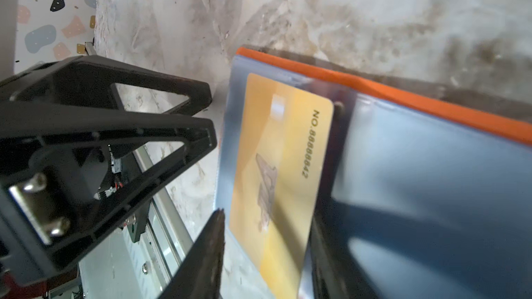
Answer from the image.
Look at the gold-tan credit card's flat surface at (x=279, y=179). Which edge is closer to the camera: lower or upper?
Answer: The upper edge.
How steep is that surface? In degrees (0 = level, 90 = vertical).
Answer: 5 degrees.
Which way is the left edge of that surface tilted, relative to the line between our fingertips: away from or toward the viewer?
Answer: Away from the viewer.
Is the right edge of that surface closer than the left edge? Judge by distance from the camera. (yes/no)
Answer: Yes.
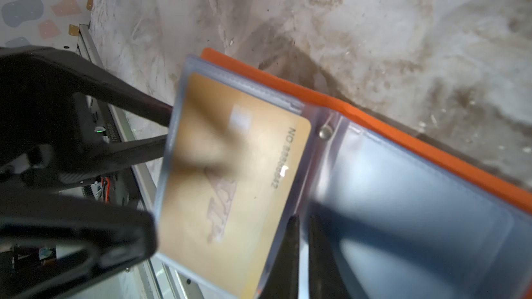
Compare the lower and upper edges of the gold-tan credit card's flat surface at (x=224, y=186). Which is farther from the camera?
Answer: The lower edge.
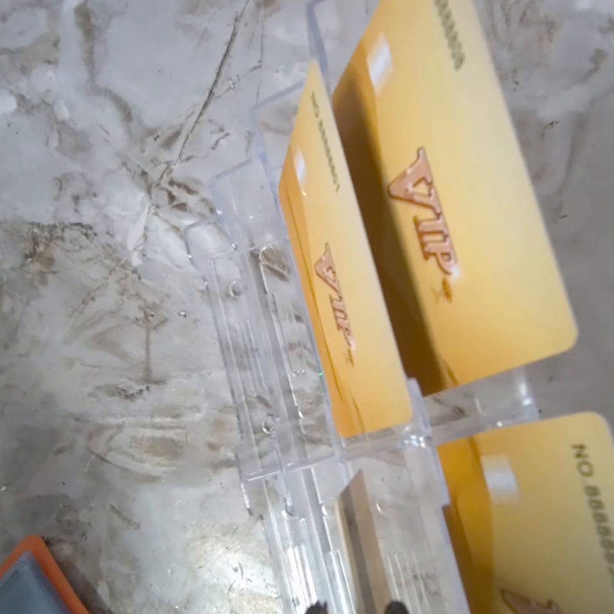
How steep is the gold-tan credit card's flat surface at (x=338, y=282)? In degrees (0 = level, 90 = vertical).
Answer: 59 degrees.
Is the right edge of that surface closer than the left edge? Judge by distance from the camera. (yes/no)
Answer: Yes.
